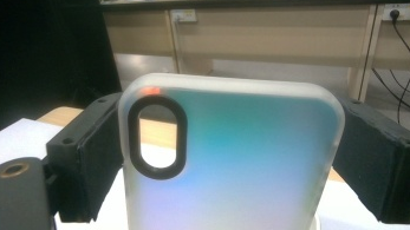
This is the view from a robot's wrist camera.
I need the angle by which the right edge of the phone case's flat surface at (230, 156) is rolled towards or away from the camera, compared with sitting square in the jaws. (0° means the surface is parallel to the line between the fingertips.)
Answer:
towards by 2 deg
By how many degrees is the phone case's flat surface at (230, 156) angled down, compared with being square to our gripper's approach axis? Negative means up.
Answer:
2
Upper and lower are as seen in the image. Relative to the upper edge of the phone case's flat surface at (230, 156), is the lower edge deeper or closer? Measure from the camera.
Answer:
deeper
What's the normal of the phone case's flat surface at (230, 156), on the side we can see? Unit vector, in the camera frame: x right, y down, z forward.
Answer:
[-0.02, 0.43, -0.90]
